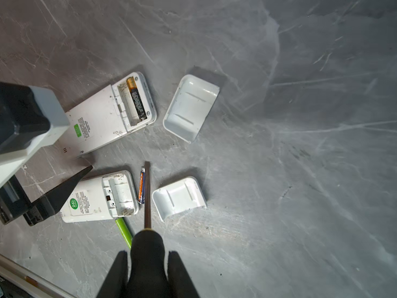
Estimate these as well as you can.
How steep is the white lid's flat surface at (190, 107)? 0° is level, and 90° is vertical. 3 degrees.
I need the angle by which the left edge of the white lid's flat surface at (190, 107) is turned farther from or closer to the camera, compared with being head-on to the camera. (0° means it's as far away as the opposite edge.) Farther from the camera by 8 degrees.
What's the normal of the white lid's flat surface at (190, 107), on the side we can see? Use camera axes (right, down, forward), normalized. [-0.09, 0.15, -0.99]
